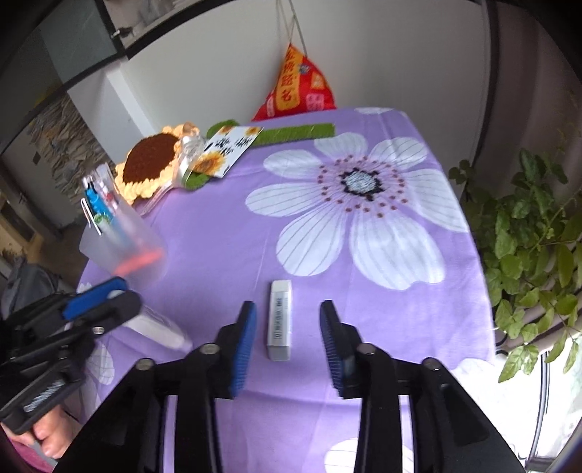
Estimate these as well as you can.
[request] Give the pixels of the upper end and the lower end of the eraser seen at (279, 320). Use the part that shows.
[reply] (281, 279) and (278, 361)
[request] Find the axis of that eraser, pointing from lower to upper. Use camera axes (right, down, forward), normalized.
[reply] [0.01, -0.81, 0.59]
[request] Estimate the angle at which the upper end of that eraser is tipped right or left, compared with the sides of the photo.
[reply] 2 degrees right
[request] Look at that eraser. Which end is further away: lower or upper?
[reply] the upper end
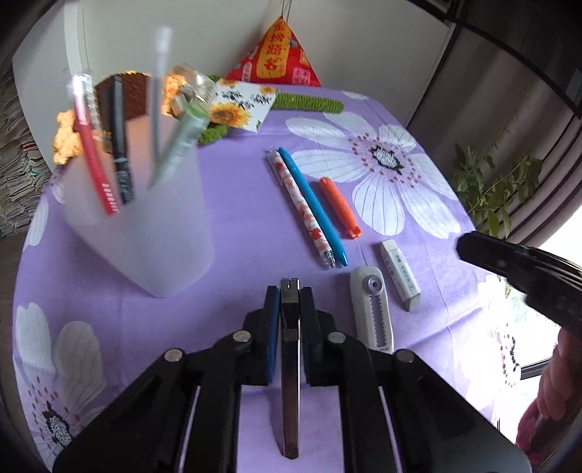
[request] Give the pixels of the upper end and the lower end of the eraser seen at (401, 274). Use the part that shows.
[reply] (385, 240) and (415, 308)
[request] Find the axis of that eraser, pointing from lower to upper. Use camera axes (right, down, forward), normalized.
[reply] [-0.28, -0.84, 0.46]
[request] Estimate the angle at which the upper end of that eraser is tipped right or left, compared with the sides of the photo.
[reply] 24 degrees left
